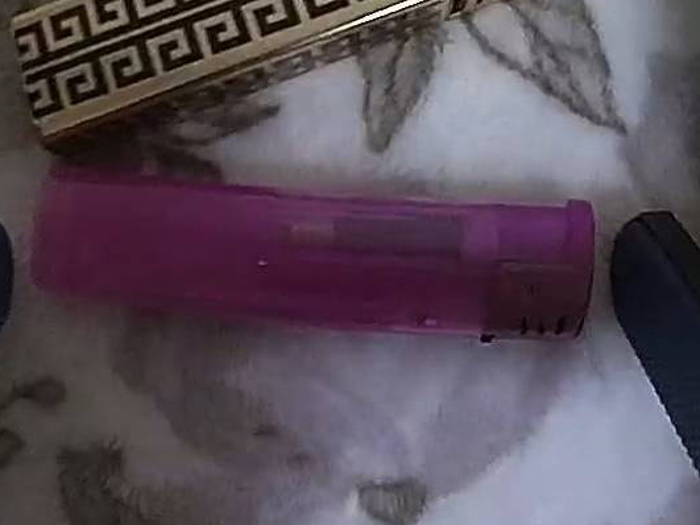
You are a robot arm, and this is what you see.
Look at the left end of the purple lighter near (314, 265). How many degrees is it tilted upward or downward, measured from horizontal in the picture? 4° up.
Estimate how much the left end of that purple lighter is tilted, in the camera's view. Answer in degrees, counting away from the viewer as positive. 5
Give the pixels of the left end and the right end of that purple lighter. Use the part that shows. (32, 232) and (598, 275)
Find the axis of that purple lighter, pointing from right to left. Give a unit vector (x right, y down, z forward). (-1.00, -0.07, 0.03)
